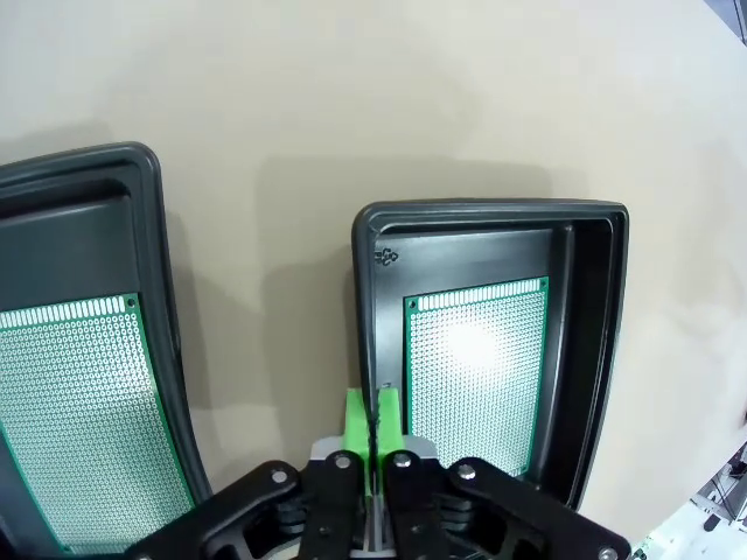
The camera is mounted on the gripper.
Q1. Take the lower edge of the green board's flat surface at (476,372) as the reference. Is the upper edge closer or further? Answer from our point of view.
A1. closer

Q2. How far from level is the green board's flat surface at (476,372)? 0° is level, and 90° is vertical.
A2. 3°

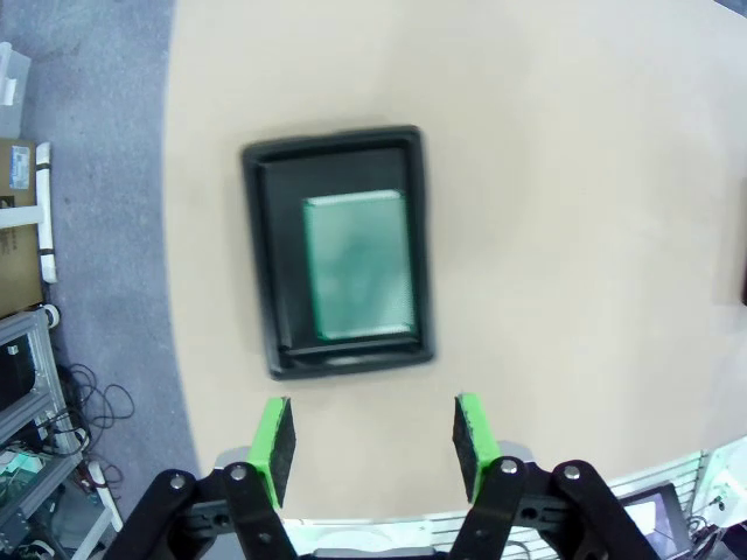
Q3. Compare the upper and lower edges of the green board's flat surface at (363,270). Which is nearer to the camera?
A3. upper

